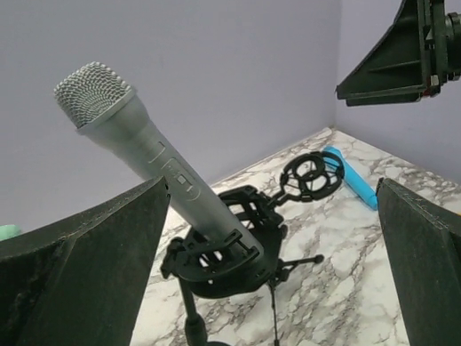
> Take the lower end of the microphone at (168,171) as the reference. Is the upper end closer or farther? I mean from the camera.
Closer
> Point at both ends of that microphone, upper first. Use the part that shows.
(71,74) and (254,258)
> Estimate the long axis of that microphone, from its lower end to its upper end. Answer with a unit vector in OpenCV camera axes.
x=-0.60, y=-0.68, z=-0.42
